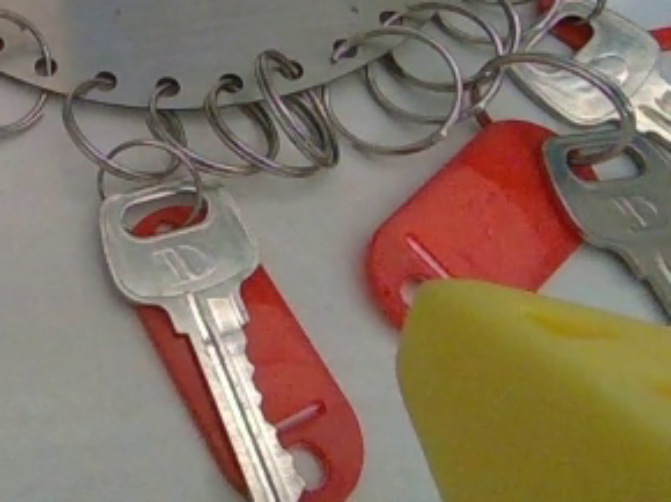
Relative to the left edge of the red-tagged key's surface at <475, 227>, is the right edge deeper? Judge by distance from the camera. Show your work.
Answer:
Normal (right, down, forward): x=0.34, y=-0.30, z=-0.89
Result: yes
